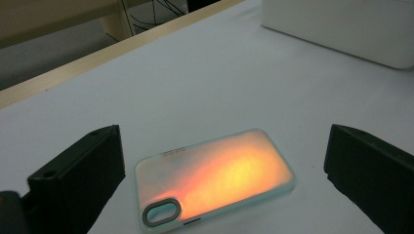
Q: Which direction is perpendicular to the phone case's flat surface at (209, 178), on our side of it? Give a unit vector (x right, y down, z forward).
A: x=-0.04, y=-0.70, z=-0.71
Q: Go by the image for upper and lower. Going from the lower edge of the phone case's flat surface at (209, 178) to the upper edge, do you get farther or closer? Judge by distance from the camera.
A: Farther
